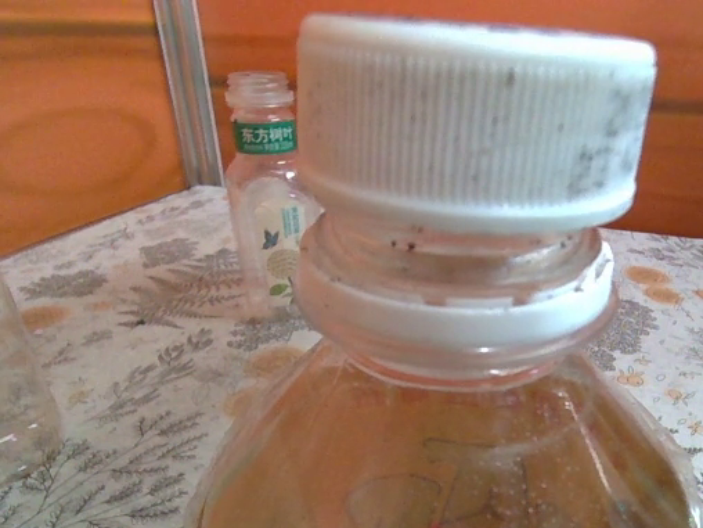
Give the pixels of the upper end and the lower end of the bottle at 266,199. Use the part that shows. 262,70 and 271,316
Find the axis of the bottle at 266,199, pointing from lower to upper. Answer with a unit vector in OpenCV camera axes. (0.02, -0.97, -0.24)
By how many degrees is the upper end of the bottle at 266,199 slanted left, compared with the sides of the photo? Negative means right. 2
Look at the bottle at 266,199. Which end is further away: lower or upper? lower
